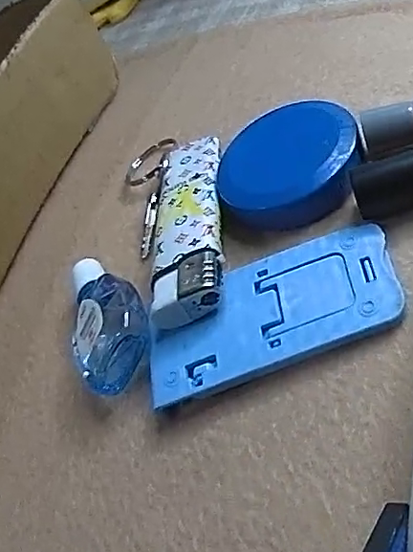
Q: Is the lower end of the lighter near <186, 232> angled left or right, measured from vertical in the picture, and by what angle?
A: 2° left
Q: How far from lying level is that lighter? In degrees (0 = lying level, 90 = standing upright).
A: 5°
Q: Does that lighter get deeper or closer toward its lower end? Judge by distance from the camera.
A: Closer
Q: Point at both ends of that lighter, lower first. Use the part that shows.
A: <187, 330> and <192, 135>
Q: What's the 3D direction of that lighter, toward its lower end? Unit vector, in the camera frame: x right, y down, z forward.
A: [0.04, 0.70, -0.72]
